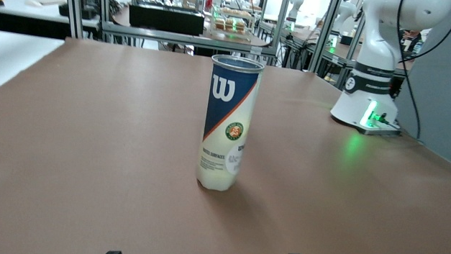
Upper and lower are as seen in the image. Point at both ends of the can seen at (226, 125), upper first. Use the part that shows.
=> (241, 57) and (212, 189)
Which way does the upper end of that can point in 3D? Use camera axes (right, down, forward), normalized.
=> (0.19, -0.88, -0.43)
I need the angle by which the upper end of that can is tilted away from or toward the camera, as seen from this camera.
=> Toward by 27°.
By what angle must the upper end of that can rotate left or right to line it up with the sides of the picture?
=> Turn it left by 12°.
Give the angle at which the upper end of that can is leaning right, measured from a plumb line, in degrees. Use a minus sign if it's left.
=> 1
